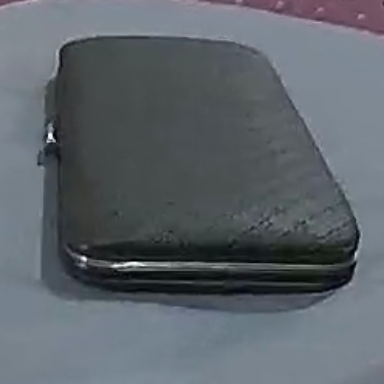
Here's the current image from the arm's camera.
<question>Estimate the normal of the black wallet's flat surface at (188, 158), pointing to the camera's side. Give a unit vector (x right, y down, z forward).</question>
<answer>[0.09, -0.87, -0.49]</answer>
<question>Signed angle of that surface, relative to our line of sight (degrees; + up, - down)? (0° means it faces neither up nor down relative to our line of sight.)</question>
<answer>63</answer>
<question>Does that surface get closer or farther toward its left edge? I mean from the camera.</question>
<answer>closer</answer>
